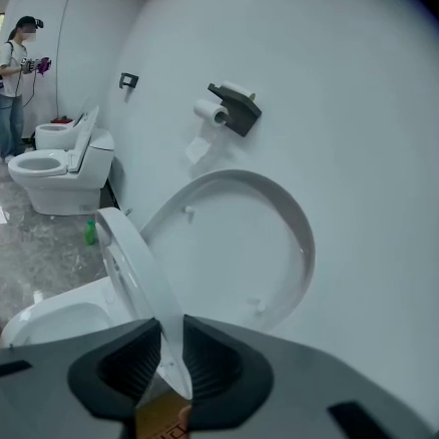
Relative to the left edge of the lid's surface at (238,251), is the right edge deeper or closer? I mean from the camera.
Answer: closer
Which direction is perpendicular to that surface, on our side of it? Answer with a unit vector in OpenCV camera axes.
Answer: x=-0.40, y=-0.04, z=-0.91
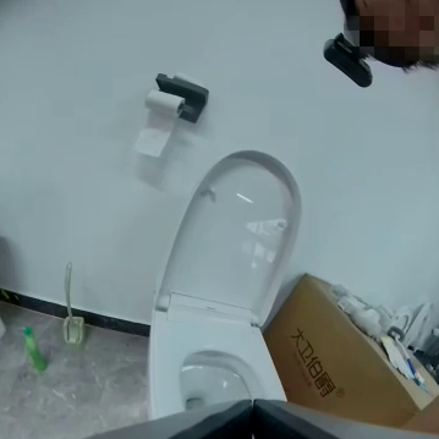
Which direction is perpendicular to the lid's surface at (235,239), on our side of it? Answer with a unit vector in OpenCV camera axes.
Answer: x=0.22, y=0.02, z=-0.97
